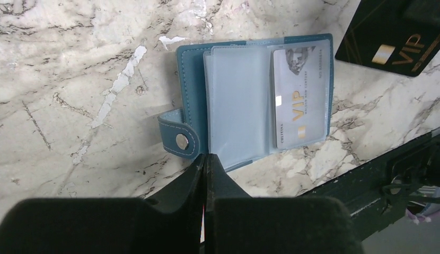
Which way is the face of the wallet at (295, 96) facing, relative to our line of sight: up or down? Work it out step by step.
Normal (right, down, forward): [0.45, 0.21, -0.87]
Result: Down

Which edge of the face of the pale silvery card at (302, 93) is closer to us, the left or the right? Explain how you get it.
Normal (right, down, forward): [0.42, 0.23, -0.88]
Result: Left

